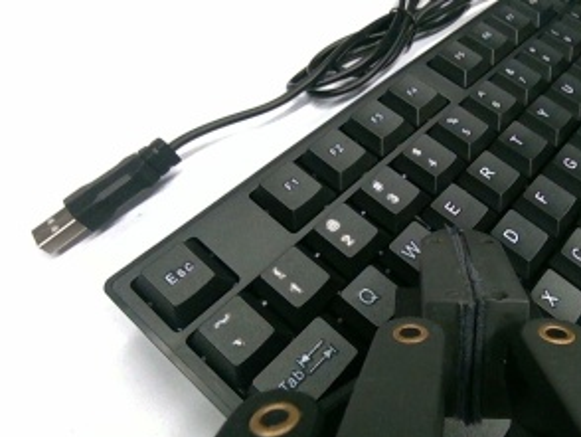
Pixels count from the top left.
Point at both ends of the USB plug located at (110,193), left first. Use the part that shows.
(41,246) and (170,146)
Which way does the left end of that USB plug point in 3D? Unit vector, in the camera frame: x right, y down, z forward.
(-0.69, 0.69, -0.21)
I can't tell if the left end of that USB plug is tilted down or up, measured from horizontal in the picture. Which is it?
Down.
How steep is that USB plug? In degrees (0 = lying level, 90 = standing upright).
7 degrees.
